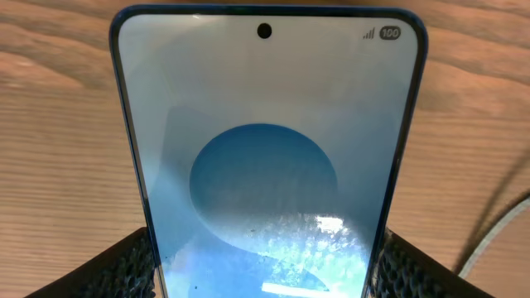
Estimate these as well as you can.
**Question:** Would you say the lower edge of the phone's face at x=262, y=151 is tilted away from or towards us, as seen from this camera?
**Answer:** Away.

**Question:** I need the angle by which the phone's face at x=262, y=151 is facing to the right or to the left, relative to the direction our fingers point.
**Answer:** Left by 1 deg.

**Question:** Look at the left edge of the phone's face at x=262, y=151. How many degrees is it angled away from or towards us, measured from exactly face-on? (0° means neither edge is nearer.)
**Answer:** Away by 3 deg.

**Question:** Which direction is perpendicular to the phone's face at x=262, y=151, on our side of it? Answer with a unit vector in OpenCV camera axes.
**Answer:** x=-0.03, y=0.37, z=-0.93

